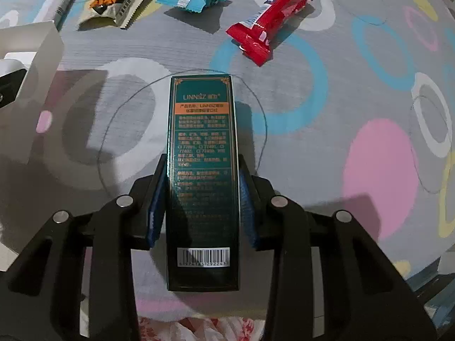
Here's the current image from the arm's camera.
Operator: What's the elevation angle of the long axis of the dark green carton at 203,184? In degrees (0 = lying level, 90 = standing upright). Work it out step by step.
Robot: Ends: upper 202,74; lower 203,291
Axis, lower to upper (right, down, forward): (-0.04, -0.99, 0.16)
Up: (0.10, -0.12, -0.99)
Result: 3 deg
